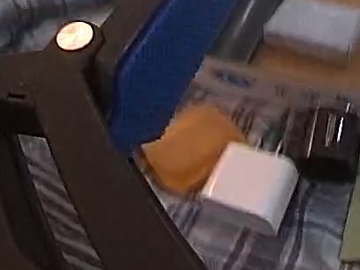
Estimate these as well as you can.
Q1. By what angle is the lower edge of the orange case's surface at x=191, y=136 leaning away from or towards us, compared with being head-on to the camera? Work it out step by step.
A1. Normal (right, down, forward): x=-0.31, y=-0.49, z=-0.82
Result: 31 deg towards

